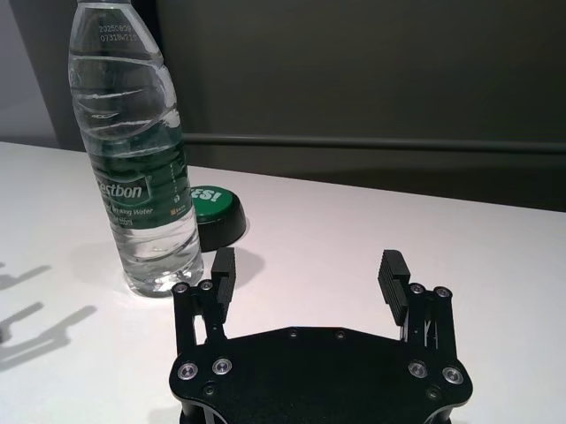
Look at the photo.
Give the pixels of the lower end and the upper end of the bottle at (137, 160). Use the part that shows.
(168, 294) and (100, 0)

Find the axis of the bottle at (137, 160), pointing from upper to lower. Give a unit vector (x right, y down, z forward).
x=0.01, y=0.87, z=0.49

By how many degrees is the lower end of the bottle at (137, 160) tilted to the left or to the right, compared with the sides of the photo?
13° right

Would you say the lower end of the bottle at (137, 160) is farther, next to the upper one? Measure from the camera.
Yes

